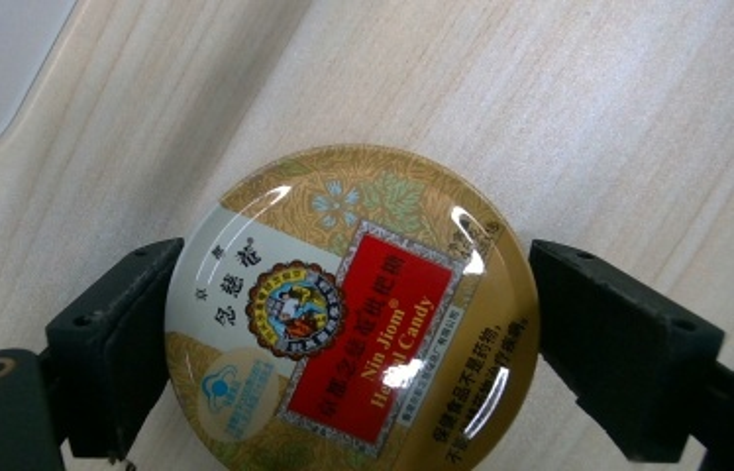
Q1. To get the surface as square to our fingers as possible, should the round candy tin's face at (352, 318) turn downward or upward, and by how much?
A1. turn it downward by 14°

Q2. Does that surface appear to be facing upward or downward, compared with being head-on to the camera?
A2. downward

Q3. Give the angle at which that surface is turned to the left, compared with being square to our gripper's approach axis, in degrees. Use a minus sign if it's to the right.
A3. 0

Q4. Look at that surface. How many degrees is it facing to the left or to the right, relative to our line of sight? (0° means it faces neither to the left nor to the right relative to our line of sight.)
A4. to the right by 5°

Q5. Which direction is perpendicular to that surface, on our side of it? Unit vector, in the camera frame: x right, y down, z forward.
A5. [0.12, 0.09, -0.99]

